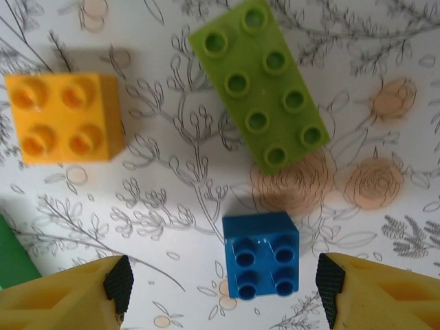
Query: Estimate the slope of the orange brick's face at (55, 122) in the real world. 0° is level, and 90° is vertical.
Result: 1°
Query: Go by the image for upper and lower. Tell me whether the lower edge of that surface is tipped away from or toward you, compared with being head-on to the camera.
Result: Away from me
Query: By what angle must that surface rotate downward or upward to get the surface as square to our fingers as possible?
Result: Turn it downward by 9°
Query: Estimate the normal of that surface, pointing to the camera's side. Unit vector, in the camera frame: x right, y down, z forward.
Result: x=0.03, y=0.27, z=-0.96
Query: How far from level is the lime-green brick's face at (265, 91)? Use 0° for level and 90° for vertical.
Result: 3°
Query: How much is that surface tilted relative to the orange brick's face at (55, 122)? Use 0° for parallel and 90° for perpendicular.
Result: 2°
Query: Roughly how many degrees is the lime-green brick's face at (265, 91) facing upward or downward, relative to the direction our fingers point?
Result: Upward by 8°
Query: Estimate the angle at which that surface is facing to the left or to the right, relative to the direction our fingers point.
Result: 0°
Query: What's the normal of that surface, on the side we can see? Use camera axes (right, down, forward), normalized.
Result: x=0.00, y=0.29, z=-0.96
